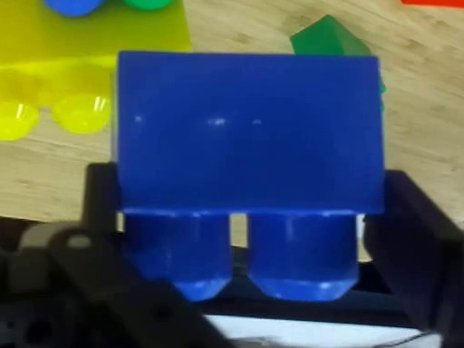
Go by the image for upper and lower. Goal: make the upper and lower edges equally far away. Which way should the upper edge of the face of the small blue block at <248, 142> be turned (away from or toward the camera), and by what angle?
Turn it toward the camera by 5 degrees.
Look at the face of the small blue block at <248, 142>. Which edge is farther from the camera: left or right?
Right.
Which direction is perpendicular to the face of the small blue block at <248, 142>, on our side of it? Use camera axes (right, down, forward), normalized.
[0.27, -0.04, -0.96]
